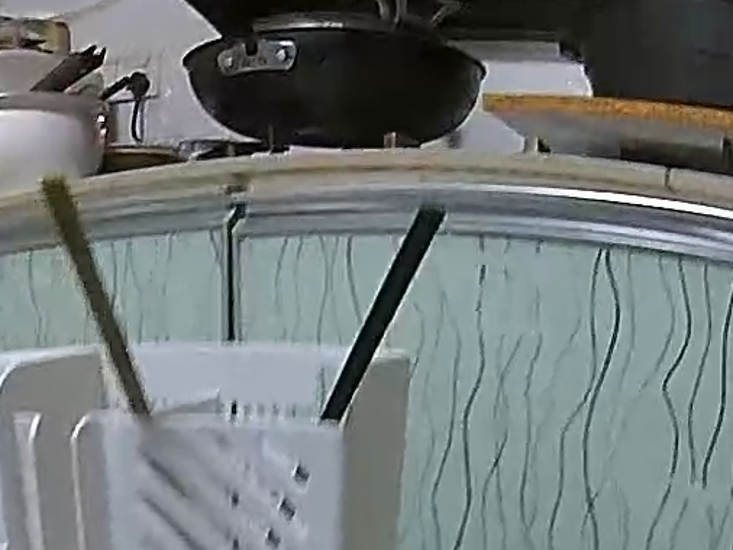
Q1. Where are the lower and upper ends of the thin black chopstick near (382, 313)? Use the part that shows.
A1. (329, 422) and (435, 206)

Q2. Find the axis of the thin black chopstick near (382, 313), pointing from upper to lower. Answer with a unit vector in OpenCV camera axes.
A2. [-0.34, 0.78, 0.52]

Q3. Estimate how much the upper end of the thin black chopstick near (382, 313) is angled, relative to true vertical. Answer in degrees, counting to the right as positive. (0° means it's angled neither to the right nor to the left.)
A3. 22

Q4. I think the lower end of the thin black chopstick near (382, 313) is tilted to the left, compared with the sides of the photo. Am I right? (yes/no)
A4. yes

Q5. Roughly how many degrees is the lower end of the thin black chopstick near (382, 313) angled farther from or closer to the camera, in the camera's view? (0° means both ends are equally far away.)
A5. farther from the camera by 34°

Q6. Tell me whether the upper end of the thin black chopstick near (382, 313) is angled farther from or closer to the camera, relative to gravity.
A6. closer to the camera

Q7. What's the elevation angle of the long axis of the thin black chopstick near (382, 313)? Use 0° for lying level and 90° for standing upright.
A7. 52°

